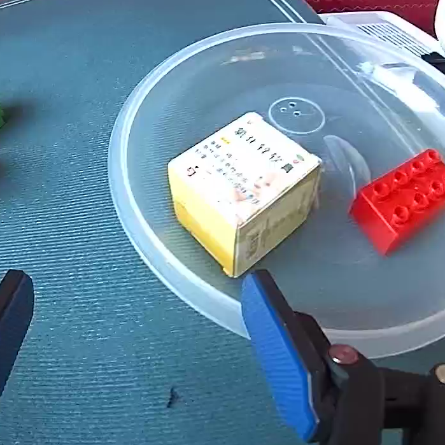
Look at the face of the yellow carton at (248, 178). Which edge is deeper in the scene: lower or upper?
The upper edge
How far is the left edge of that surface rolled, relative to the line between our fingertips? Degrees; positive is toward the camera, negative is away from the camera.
-11
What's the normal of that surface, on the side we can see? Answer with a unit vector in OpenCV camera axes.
[-0.01, -0.55, -0.83]
